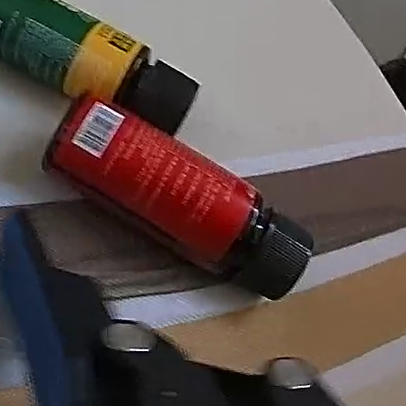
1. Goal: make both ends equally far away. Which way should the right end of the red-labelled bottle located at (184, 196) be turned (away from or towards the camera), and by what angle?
Turn it 8° towards the camera.
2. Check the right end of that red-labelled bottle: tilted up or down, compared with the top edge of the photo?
Down.
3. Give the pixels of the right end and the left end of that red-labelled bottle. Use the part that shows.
(300, 276) and (64, 118)
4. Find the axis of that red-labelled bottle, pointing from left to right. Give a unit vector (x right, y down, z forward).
(0.83, 0.54, 0.16)
